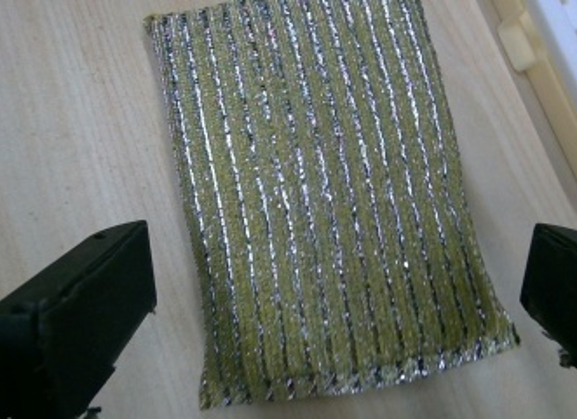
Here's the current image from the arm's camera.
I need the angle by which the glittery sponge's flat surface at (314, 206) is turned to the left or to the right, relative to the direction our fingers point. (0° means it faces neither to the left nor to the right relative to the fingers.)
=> 1° to the right
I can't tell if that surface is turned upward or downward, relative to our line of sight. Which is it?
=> Upward
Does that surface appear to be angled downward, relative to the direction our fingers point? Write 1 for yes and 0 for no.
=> 0
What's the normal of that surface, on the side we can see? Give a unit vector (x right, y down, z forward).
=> (-0.01, -0.18, -0.98)
